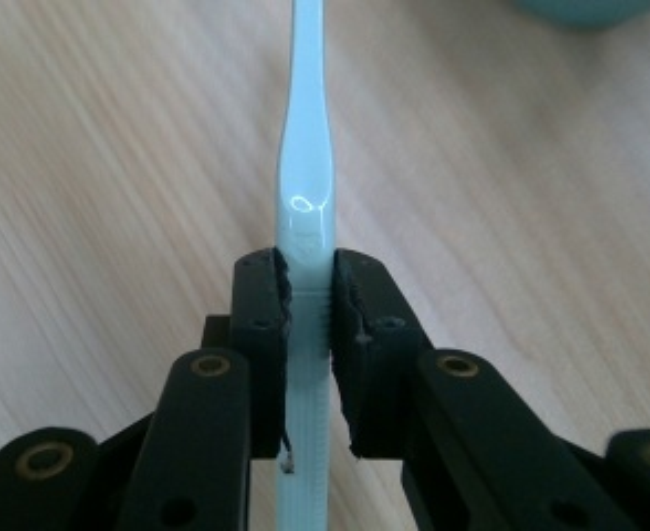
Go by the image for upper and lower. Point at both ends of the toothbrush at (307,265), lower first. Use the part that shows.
(309,530) and (305,0)
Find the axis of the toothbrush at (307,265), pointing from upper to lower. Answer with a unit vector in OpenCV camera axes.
x=0.00, y=1.00, z=0.08
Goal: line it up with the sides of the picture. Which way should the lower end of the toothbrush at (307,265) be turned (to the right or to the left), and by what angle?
0 degrees
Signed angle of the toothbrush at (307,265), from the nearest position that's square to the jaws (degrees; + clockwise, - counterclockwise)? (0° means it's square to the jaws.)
-1
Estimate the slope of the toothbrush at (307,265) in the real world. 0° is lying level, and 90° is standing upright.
6 degrees
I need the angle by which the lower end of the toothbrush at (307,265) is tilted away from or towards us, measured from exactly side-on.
Away by 6 degrees
